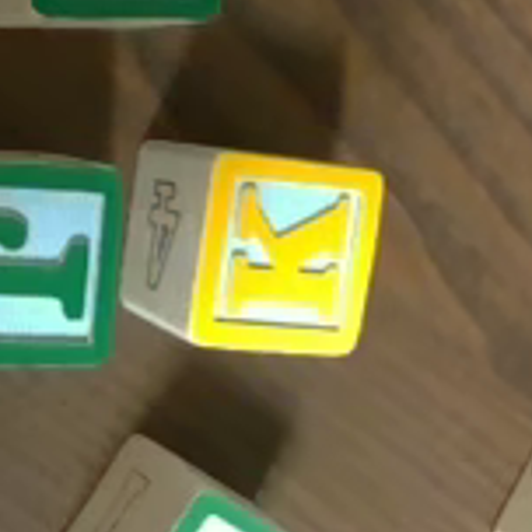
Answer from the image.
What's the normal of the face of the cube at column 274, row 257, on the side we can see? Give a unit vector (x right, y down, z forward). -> x=0.47, y=0.16, z=-0.87
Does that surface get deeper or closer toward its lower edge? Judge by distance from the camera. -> Deeper
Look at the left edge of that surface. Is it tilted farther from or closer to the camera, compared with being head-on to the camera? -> Closer to the camera
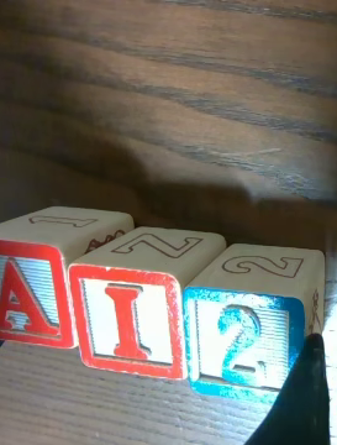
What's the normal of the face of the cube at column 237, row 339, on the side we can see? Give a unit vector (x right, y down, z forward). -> x=-0.47, y=0.26, z=-0.85
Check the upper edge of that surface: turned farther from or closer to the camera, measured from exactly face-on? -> Closer to the camera
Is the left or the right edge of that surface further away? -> The left edge
